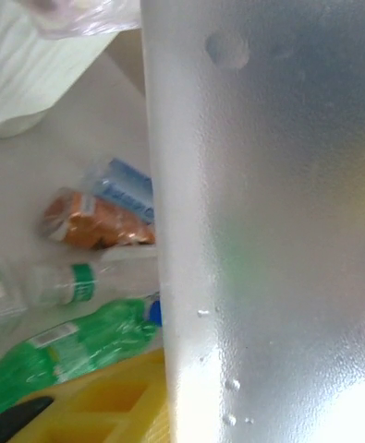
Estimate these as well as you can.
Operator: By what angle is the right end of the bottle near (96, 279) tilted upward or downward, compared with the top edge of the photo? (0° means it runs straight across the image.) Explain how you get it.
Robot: Ends: right (157, 271); left (25, 289)
Result: 8 degrees up
